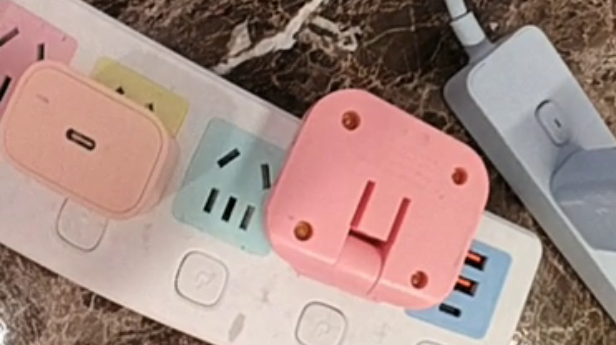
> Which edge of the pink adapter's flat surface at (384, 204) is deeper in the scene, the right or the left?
right
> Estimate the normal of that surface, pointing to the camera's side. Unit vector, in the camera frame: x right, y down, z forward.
[0.19, -0.03, -0.98]
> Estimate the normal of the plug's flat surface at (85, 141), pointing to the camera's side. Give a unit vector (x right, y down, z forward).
[0.18, -0.03, -0.98]
